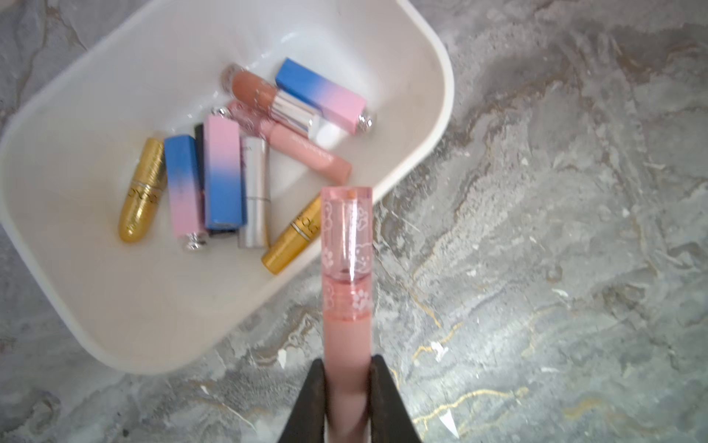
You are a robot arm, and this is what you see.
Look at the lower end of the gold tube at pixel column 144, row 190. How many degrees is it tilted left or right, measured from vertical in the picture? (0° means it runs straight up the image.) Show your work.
Ends: lower column 129, row 242; upper column 159, row 140
Result: 17° left
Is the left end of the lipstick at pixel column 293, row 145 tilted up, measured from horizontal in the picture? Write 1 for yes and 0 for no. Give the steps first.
Ends: left column 227, row 106; right column 348, row 177
Result: 1
